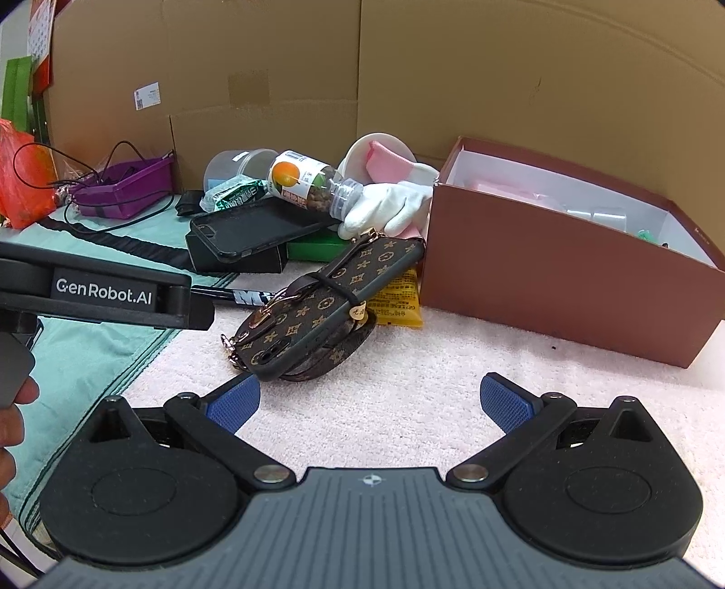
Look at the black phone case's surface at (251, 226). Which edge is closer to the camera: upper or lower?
lower
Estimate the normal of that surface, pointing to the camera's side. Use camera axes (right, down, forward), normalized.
(0.18, -0.78, -0.60)
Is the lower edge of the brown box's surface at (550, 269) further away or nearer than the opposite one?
further away
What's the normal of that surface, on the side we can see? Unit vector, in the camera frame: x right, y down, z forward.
(-0.36, 0.61, -0.71)
